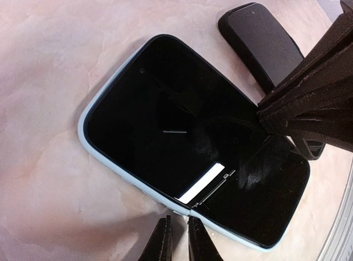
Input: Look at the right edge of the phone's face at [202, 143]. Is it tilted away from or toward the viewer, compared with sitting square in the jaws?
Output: Away.
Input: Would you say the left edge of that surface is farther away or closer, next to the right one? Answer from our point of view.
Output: Closer.
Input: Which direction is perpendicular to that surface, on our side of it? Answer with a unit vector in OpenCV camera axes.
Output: (0.33, -0.14, -0.94)
